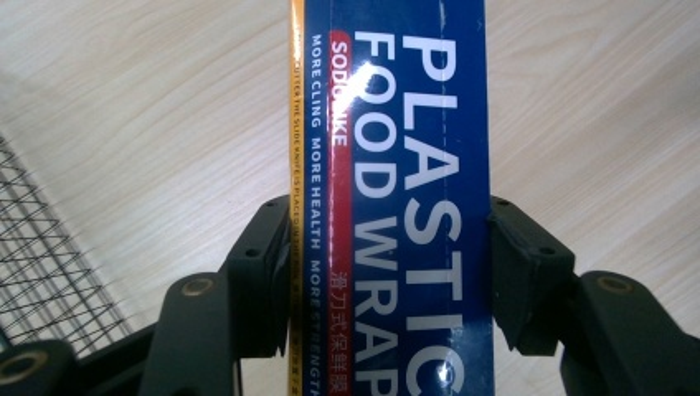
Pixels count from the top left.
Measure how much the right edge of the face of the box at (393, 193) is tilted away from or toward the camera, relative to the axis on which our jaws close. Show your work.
Normal (right, down, forward): (0.15, -0.07, -0.99)
Line between the fingertips: (1.00, 0.00, 0.00)
Result: 9 deg away
